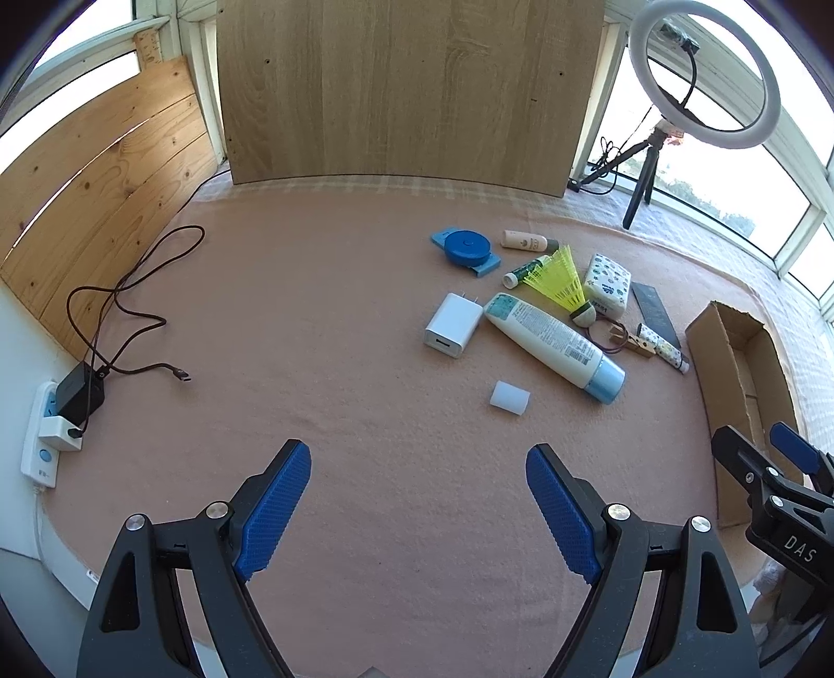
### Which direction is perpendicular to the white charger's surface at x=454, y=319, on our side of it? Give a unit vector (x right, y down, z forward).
[0.06, -0.53, -0.85]

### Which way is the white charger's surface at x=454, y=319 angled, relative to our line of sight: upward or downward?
up

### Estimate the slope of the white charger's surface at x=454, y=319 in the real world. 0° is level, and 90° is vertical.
2 degrees

